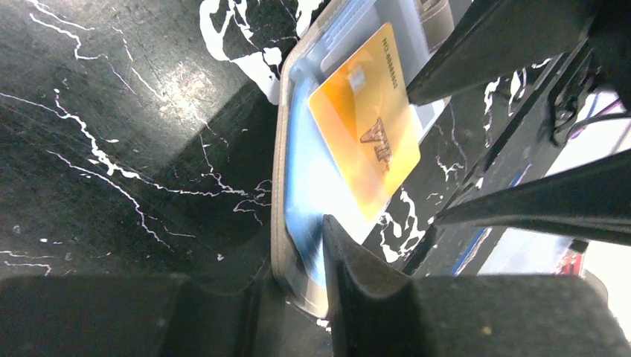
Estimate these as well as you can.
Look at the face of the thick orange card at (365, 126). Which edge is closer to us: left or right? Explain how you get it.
Normal (right, down, forward): (0.64, 0.31, -0.70)
Result: left
